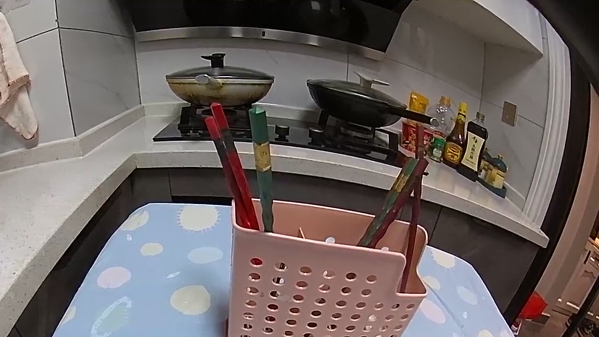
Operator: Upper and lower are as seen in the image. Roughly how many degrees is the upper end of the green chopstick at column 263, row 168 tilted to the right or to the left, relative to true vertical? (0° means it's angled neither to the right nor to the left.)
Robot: 8° left
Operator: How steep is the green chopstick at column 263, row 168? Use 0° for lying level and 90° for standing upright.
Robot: 70°
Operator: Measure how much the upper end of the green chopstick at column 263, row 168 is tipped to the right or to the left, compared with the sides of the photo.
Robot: 5° left
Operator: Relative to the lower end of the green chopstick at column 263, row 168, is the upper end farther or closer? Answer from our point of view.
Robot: Closer
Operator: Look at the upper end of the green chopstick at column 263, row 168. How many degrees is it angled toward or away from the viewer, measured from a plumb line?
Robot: 19° toward
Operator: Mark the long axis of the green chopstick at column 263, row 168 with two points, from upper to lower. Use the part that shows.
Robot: column 256, row 106 and column 268, row 231
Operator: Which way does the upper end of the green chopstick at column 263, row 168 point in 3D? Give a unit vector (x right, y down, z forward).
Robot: (0.04, -0.80, -0.60)
